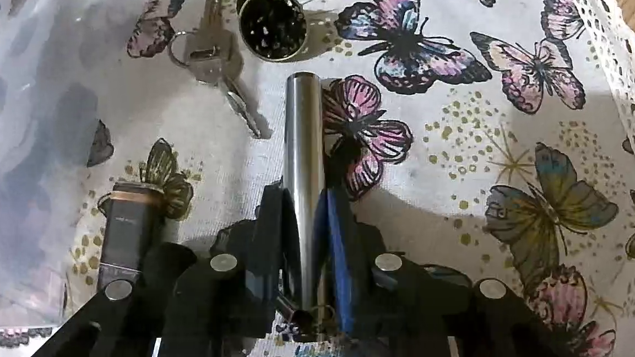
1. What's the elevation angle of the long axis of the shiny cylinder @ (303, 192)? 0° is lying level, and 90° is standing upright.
2 degrees
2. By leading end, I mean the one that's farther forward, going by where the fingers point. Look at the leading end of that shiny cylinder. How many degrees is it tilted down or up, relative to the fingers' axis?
Up by 43 degrees
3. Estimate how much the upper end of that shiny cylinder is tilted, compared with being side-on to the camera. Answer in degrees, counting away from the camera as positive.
22
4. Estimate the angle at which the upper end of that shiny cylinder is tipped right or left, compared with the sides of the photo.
0 degrees
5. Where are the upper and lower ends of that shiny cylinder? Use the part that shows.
(303, 72) and (303, 311)
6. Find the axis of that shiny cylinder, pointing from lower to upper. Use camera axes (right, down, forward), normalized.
(-0.02, -0.93, 0.36)
